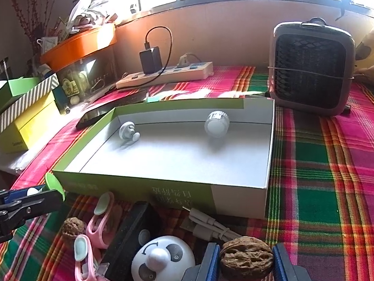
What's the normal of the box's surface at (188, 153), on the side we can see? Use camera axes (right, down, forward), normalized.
[-0.21, -0.82, -0.54]

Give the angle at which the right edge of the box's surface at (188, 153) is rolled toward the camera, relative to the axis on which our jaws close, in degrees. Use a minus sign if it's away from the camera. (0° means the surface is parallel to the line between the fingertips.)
2

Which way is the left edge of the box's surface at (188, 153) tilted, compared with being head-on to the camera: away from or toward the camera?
away from the camera

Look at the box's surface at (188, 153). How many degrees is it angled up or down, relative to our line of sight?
53 degrees up

